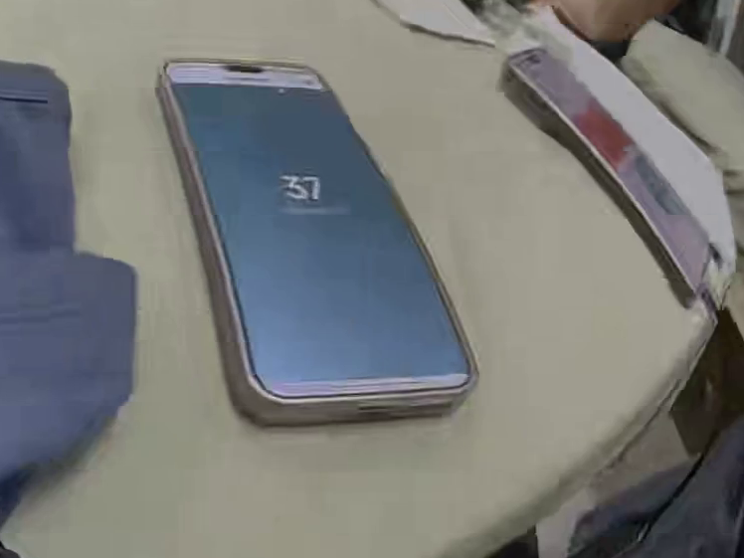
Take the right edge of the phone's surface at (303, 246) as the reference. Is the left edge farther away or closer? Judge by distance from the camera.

Closer

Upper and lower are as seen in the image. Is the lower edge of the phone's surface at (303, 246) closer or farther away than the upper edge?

Closer

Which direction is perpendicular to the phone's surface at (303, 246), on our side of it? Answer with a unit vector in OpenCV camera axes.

(0.41, -0.64, -0.65)

